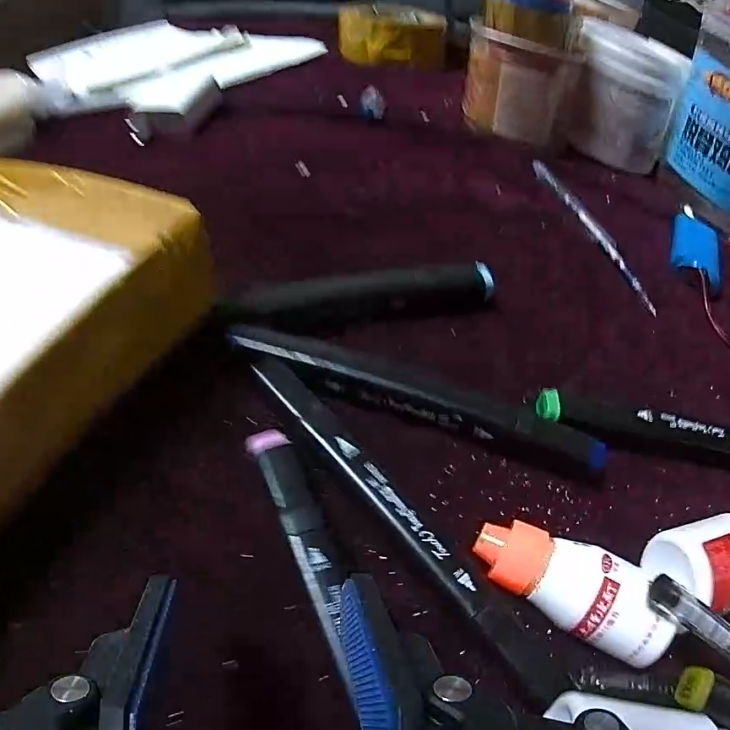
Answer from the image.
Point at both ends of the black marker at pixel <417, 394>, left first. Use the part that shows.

<226, 333> and <603, 466>

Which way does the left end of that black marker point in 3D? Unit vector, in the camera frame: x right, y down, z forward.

x=-0.94, y=-0.30, z=0.15

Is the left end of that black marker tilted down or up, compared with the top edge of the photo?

up

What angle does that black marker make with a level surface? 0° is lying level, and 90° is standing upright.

0°

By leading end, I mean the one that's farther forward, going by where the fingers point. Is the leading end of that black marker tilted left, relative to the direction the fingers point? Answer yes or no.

yes

